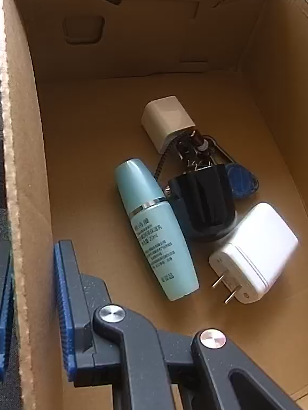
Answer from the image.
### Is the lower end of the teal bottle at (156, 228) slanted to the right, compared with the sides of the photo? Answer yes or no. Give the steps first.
Ends: lower (185, 295); upper (124, 161)
Result: yes

